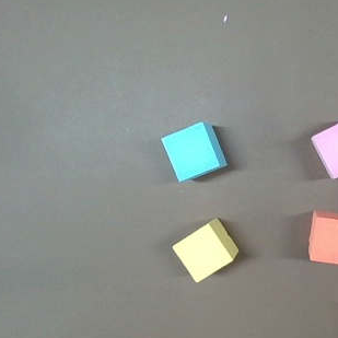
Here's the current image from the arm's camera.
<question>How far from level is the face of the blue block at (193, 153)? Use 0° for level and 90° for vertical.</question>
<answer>2 degrees</answer>
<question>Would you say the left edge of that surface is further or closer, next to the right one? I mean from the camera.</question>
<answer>further</answer>
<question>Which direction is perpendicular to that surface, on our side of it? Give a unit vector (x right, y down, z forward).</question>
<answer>[-0.25, 0.04, -0.97]</answer>
